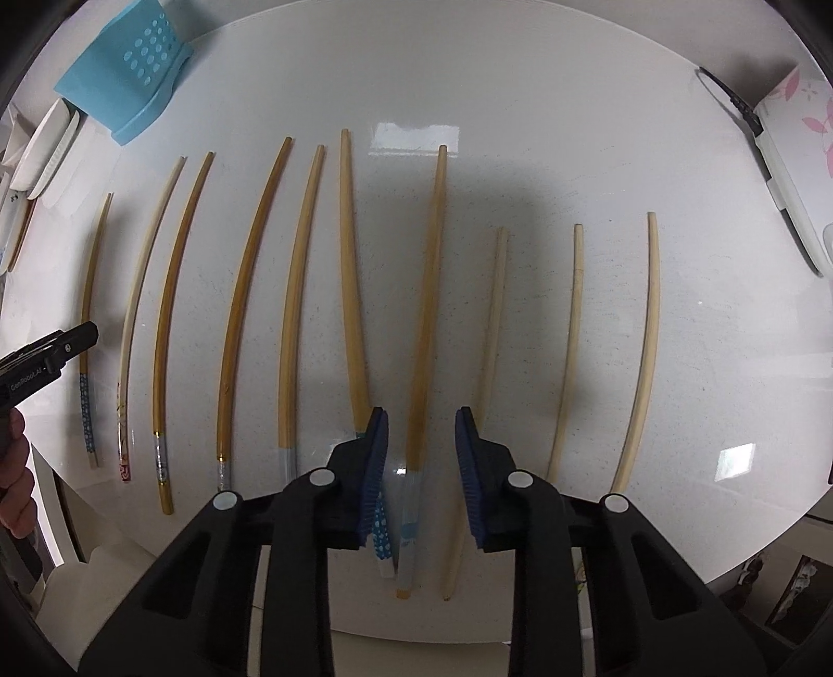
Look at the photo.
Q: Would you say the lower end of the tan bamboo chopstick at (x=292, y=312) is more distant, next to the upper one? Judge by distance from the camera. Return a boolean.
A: false
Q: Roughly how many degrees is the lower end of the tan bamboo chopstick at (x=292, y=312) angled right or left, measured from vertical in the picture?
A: left by 6 degrees
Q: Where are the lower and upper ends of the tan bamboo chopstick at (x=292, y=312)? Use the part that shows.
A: (x=288, y=482) and (x=322, y=145)
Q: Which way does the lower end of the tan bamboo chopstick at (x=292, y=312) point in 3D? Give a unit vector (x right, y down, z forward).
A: (-0.04, 0.99, -0.12)
